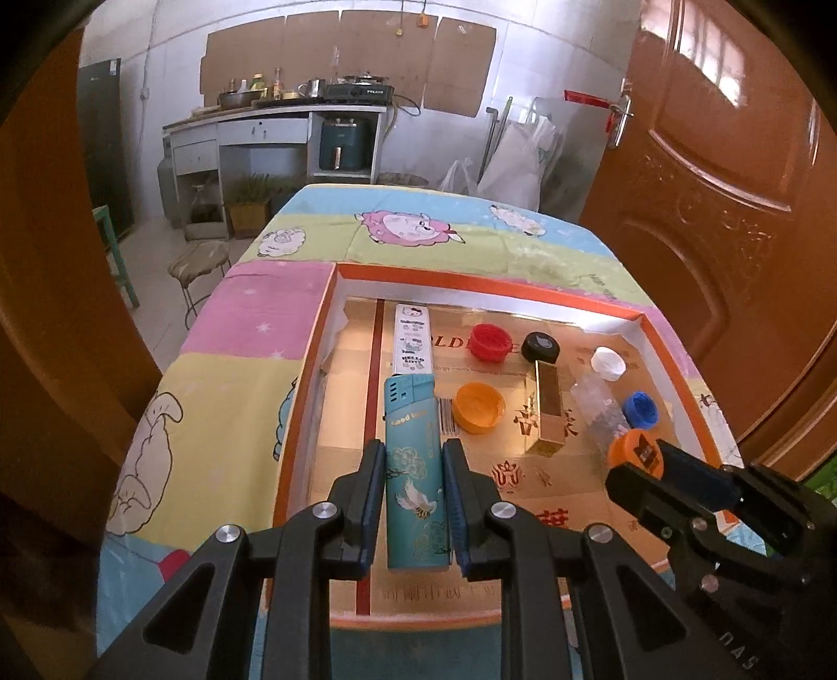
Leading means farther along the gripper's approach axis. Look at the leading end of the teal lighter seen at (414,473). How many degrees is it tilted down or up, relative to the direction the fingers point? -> up by 39 degrees
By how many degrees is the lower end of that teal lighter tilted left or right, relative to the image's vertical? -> right by 4 degrees
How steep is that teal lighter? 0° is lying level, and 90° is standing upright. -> 6 degrees
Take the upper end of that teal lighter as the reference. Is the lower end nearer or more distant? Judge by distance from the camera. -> nearer
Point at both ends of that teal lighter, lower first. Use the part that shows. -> (421,571) and (408,373)
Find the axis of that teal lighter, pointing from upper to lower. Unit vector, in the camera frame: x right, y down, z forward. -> [0.07, 0.76, -0.64]
